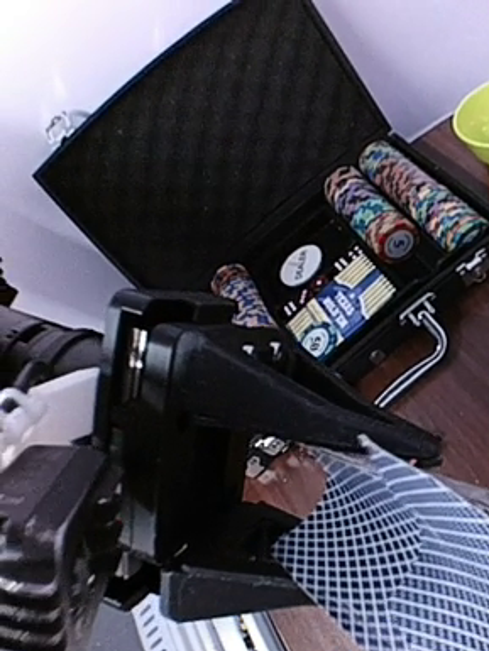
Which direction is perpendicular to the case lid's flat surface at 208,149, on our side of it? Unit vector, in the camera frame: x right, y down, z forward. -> [0.14, 0.40, -0.90]
